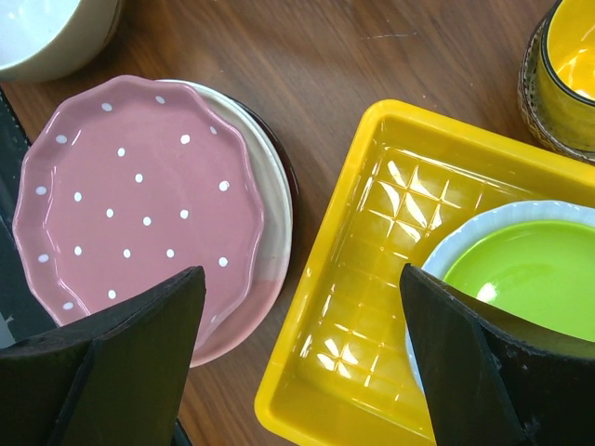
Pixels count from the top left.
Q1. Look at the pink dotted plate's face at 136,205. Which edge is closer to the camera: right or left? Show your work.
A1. Normal (right, down, forward): [-0.22, 0.02, -0.98]
Result: the right edge

